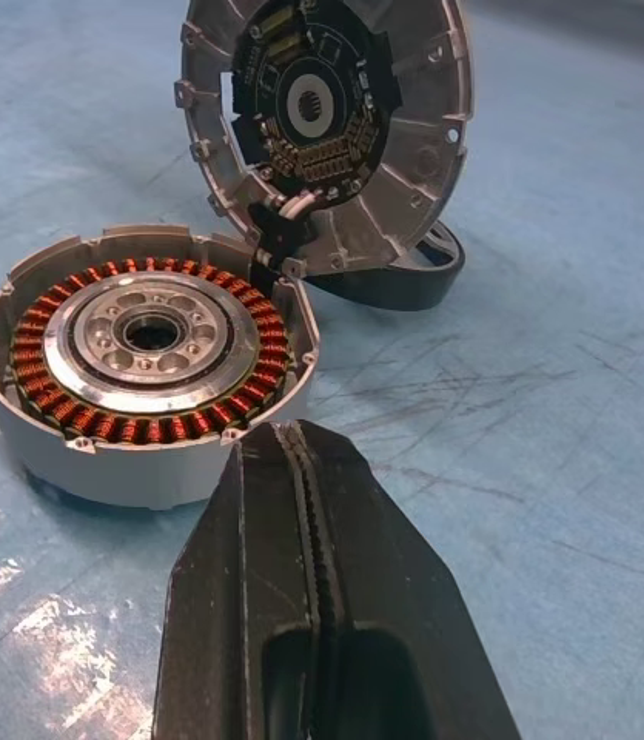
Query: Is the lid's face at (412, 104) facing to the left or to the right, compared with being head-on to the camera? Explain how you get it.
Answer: Normal (right, down, forward): (-0.67, 0.37, -0.65)
Result: left
